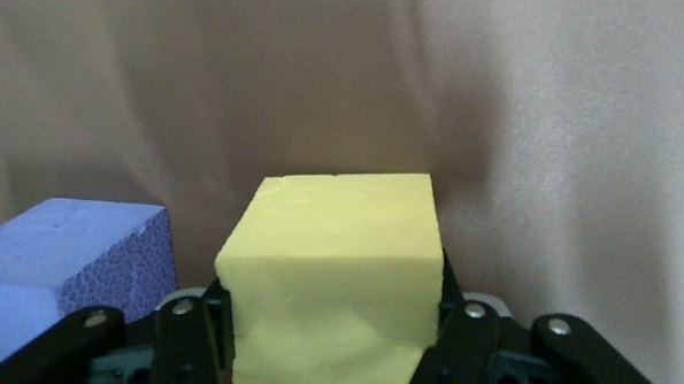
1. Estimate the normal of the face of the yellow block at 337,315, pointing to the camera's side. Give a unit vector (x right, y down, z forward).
x=-0.12, y=0.39, z=-0.91
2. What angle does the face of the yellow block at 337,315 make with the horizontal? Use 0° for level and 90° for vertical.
7°
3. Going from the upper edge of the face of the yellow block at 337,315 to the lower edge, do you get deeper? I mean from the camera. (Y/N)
Y
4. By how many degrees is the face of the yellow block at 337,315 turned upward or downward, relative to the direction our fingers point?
Down by 8°
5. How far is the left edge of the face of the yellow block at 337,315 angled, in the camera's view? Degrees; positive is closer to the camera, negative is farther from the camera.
-9
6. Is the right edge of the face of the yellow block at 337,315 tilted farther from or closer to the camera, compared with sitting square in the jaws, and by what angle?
Closer by 4°
